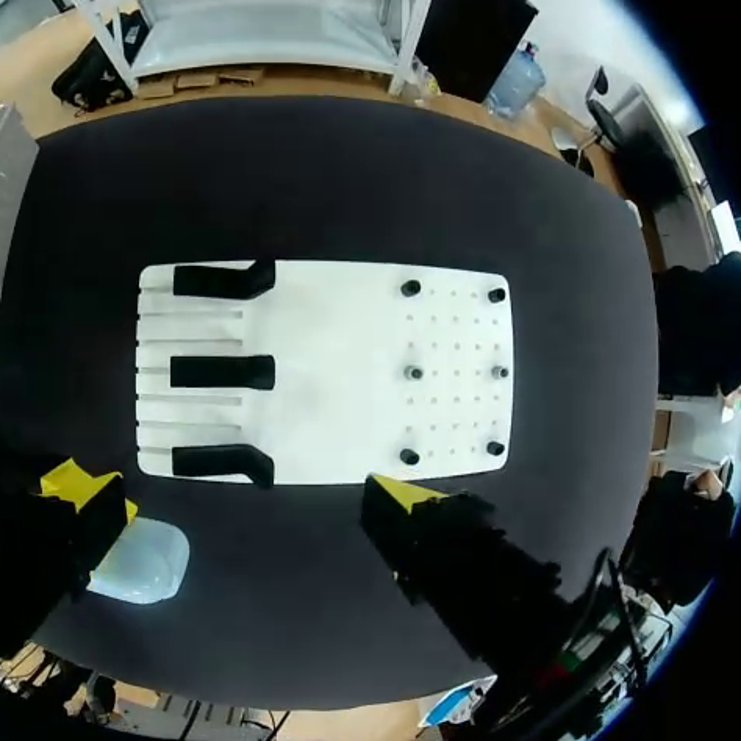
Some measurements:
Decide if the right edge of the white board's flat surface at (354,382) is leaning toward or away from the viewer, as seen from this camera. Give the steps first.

Normal (right, down, forward): x=0.26, y=0.00, z=-0.97
Result: Away.

